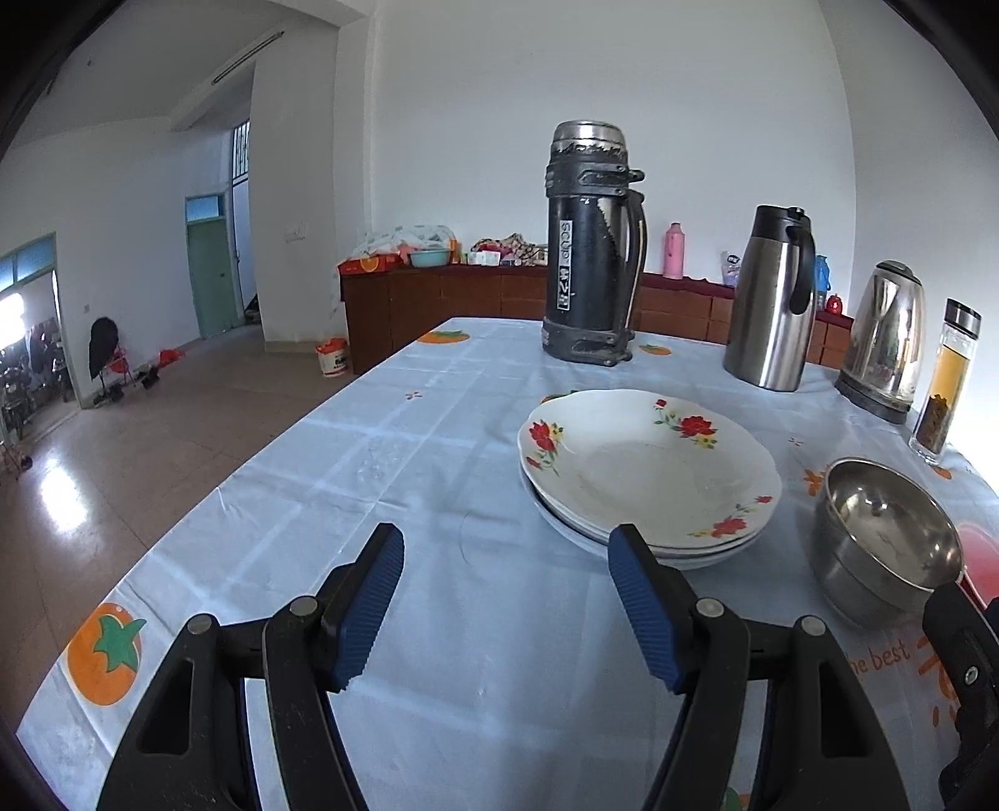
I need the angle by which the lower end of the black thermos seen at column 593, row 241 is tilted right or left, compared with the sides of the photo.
Left by 2 deg
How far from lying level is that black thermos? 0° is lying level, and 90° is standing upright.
89 deg
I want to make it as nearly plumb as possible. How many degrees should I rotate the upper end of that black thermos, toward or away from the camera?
Turn it toward the camera by 1 deg
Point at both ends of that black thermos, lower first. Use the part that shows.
column 587, row 364 and column 594, row 120
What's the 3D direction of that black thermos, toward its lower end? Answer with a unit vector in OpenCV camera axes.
(0.01, 0.91, 0.42)
